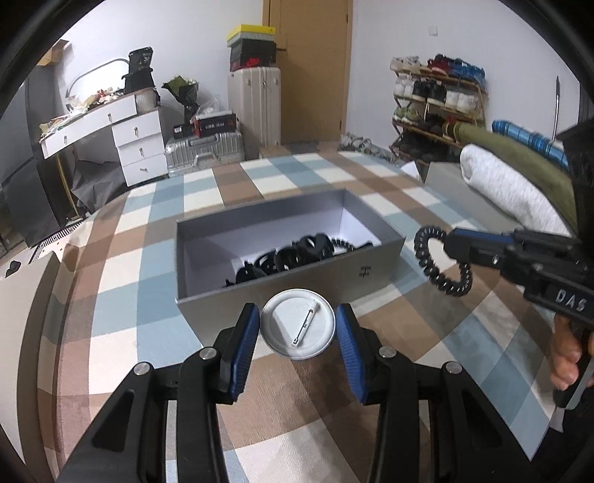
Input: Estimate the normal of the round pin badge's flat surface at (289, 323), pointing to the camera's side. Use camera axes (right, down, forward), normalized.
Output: x=-0.02, y=-0.65, z=-0.76
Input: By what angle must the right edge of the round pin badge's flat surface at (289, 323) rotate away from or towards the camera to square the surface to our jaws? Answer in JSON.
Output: {"turn": "away", "degrees": 2}
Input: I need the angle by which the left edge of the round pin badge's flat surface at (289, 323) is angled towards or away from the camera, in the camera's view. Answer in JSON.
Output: {"direction": "away", "degrees": 3}
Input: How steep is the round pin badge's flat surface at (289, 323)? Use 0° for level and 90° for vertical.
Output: 12°.
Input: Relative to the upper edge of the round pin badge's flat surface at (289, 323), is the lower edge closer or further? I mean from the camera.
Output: Closer.
